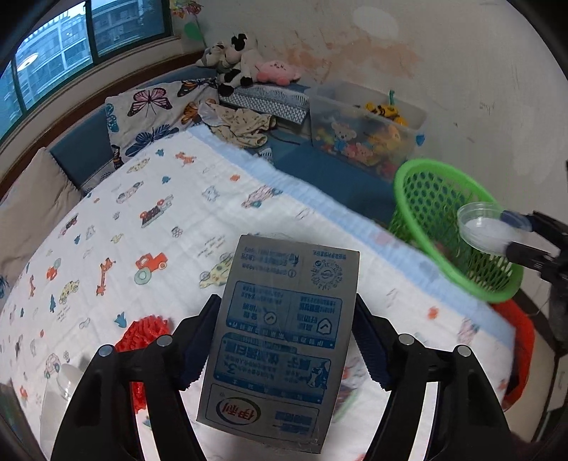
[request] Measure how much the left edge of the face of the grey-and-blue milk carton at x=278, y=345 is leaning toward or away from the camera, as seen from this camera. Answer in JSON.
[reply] {"direction": "away", "degrees": 8}
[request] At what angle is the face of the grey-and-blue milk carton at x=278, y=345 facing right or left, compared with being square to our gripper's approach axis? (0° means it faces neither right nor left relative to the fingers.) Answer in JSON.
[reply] {"direction": "left", "degrees": 11}
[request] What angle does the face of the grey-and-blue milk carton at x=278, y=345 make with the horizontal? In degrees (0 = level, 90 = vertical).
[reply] 8°
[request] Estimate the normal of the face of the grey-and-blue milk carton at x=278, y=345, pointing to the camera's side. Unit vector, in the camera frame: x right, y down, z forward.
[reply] (-0.12, -0.53, -0.84)
